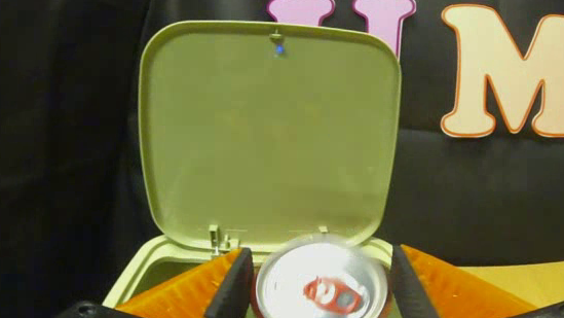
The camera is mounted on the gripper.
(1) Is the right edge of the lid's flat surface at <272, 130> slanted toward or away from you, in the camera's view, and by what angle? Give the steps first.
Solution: Normal (right, down, forward): x=0.10, y=0.38, z=-0.92
Result: Away from me by 4°.
